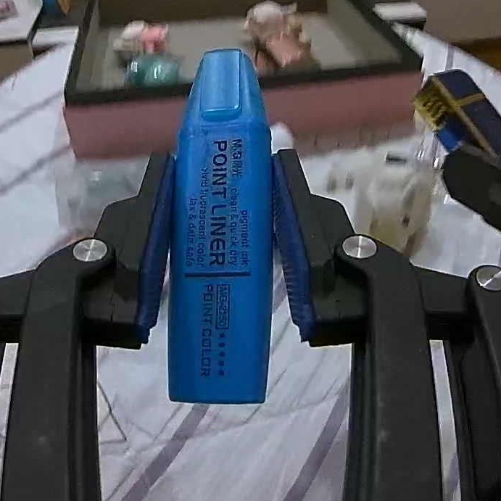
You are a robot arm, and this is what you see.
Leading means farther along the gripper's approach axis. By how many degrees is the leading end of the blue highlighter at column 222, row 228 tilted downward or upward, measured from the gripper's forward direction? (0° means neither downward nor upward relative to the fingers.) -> 36° up.
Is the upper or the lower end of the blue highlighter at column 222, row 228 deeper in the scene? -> Upper.
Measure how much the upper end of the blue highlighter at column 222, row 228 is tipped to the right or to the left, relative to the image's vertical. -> 2° right.
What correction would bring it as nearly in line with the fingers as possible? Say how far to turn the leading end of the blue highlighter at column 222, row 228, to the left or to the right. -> Turn it 3° left.
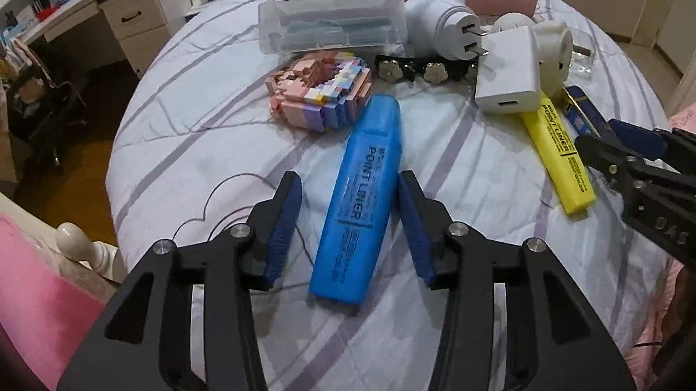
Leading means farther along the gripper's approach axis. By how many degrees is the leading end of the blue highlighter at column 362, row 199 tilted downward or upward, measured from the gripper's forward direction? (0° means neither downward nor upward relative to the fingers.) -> 34° up.
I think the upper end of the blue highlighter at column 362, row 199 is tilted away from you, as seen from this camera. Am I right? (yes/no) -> Yes.
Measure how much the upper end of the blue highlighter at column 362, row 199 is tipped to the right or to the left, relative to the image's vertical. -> 13° right.
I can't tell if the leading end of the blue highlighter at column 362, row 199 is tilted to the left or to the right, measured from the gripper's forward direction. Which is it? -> Right.
